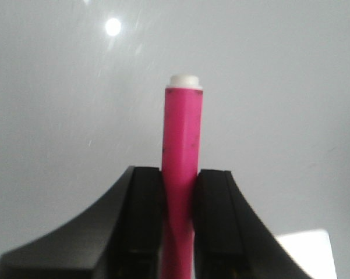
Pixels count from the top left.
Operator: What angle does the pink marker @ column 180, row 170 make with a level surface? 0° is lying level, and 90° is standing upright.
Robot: 10°
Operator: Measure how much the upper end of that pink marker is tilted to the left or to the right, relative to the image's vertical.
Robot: 1° right
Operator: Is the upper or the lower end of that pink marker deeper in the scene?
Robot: lower
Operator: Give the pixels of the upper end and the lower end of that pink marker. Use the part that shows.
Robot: column 182, row 75 and column 178, row 278
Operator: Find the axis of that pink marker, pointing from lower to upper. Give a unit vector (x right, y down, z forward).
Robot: (0.02, -0.99, -0.15)
